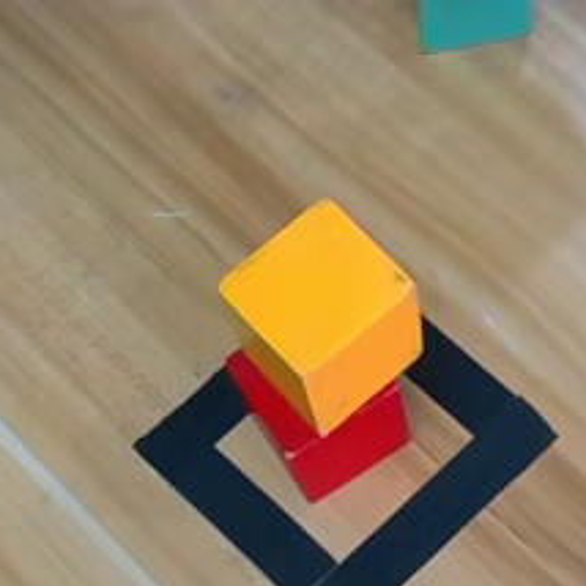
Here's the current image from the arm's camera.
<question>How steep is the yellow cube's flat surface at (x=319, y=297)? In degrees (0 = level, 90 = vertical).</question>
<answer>1°</answer>
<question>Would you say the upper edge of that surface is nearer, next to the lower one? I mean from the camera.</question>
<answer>No</answer>
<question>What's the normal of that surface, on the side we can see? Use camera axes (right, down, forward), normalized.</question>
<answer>[-0.17, -0.52, -0.84]</answer>
